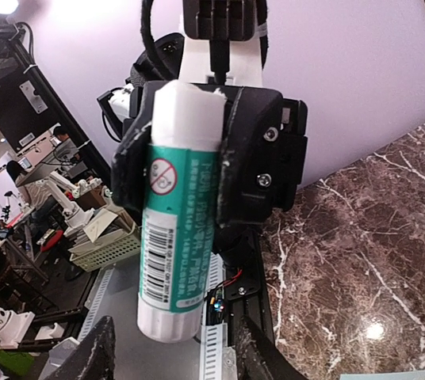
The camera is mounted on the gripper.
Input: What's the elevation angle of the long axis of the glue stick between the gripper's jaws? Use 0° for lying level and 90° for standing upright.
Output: 52 deg
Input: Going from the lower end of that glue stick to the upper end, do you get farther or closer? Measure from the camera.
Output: Closer
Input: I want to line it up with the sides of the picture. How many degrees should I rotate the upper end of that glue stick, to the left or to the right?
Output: Turn it left by 4 deg
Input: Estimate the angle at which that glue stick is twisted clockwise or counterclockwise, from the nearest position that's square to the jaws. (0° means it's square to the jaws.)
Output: CW by 4 deg
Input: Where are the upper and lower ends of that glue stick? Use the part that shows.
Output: x=187, y=81 and x=170, y=343
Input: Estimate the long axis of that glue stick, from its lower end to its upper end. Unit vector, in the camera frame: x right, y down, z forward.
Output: (0.08, -0.98, -0.19)
